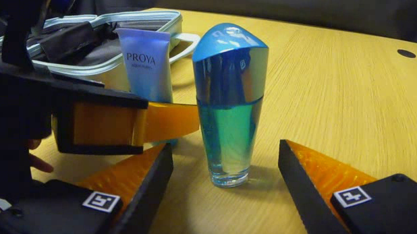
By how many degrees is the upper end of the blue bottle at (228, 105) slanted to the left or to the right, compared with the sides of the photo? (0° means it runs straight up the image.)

2 degrees left

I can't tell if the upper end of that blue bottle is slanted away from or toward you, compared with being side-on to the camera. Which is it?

Toward

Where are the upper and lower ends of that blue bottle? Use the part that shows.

(226, 23) and (230, 187)

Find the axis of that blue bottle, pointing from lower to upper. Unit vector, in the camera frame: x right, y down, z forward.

x=-0.07, y=-0.76, z=-0.64

